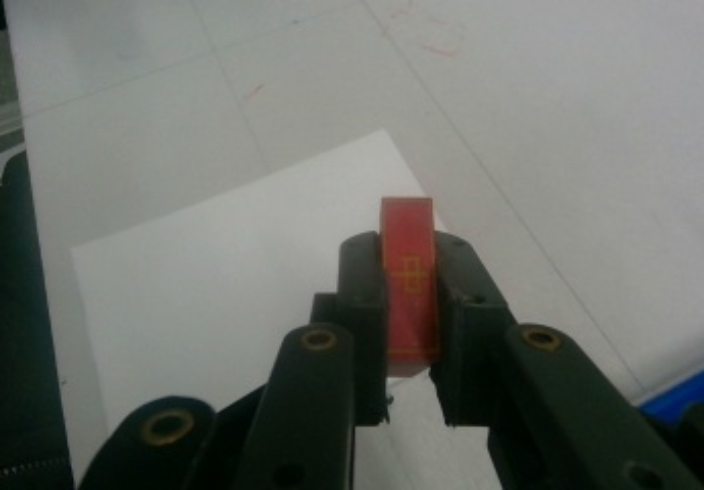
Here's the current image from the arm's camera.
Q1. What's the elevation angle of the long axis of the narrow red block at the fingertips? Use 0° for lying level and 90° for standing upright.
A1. 4°

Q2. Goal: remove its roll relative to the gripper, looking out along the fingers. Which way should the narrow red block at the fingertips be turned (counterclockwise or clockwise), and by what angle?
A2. 0°

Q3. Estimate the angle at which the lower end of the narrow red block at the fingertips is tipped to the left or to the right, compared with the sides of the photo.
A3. right by 2°

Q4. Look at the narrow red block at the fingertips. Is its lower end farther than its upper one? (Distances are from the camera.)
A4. nope

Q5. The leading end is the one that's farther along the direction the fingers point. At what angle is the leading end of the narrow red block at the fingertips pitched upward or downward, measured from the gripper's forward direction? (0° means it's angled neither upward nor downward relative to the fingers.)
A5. up by 50°

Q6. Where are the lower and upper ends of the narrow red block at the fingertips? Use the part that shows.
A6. (x=415, y=376) and (x=407, y=196)

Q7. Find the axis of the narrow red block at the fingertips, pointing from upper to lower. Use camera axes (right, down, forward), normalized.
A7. x=-0.01, y=0.92, z=-0.38

